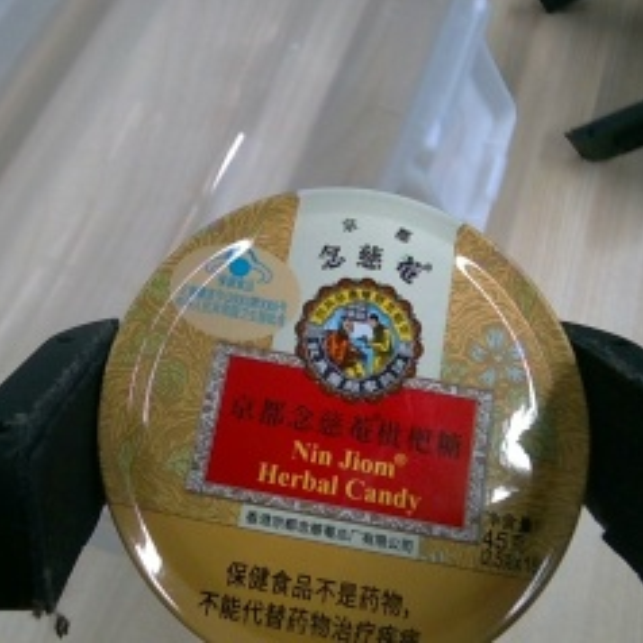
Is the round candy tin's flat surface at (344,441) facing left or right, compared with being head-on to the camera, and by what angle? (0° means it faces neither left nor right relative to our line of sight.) 6 deg right
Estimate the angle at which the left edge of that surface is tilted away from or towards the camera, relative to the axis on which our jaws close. 0 deg
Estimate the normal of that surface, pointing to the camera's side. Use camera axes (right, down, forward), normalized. x=0.06, y=-0.15, z=-0.99
